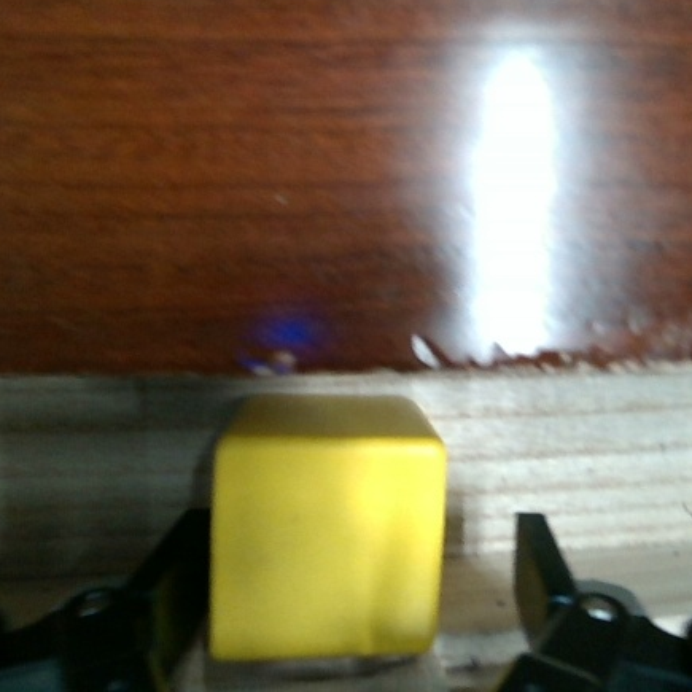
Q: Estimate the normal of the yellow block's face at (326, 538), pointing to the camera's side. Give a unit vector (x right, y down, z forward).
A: [0.03, 0.07, -1.00]
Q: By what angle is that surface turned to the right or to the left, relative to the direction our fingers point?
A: 7° right
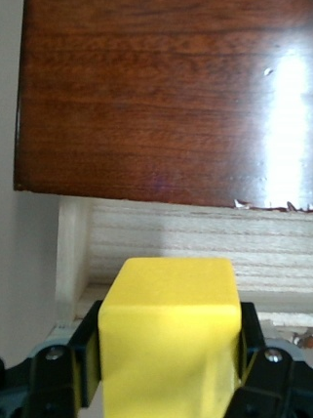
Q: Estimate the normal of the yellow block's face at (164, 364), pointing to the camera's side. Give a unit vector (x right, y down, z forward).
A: [-0.10, 0.23, -0.97]
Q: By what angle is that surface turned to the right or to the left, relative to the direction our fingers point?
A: 0°
